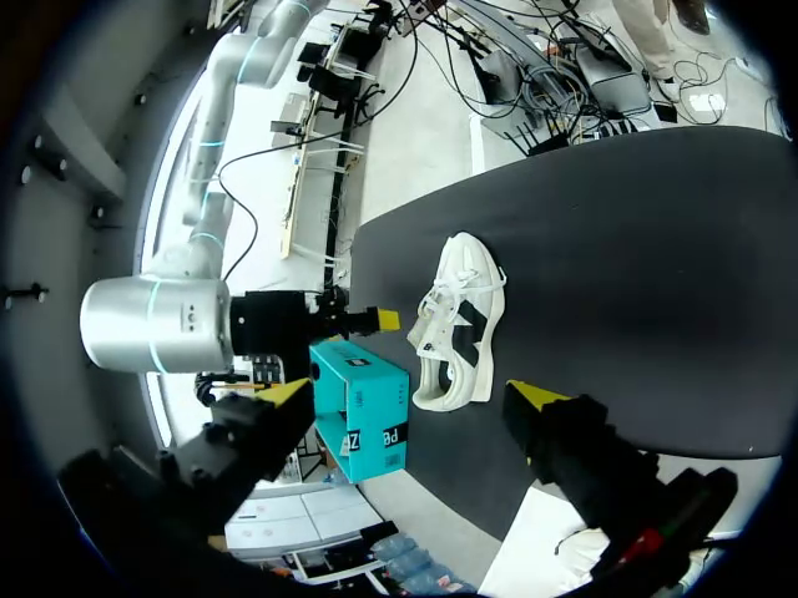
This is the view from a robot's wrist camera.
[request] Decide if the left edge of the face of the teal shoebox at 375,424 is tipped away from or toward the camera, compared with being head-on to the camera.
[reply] toward the camera
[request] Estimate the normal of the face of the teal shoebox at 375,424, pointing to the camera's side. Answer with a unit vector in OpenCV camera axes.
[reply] (0.54, 0.04, -0.84)
